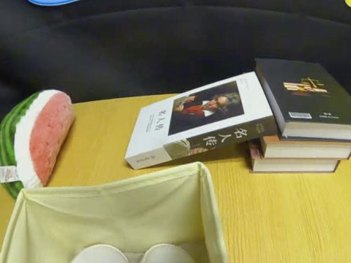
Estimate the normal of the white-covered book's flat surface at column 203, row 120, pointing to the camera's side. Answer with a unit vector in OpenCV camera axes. (-0.44, -0.71, -0.56)
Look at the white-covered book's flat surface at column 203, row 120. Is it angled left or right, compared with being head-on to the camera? Left.
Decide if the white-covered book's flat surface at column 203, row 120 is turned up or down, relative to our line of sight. Up.
